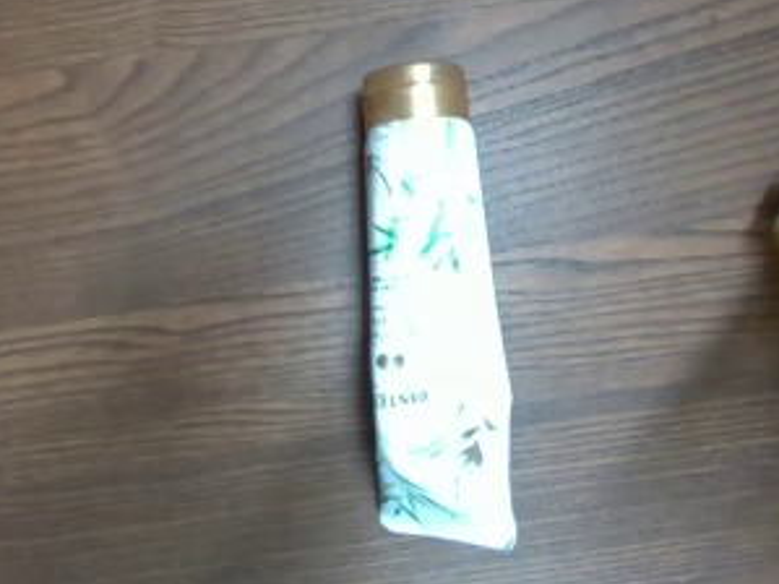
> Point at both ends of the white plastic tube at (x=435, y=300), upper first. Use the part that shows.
(x=414, y=64) and (x=457, y=551)
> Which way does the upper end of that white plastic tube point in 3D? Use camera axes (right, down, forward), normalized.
(-0.08, -1.00, 0.05)
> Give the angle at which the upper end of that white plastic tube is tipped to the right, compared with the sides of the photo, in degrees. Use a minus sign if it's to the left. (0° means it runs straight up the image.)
-5
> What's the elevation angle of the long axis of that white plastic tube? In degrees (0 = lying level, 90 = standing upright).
1 degree
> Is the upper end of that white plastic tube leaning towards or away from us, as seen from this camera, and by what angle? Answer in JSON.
{"direction": "away", "degrees": 2}
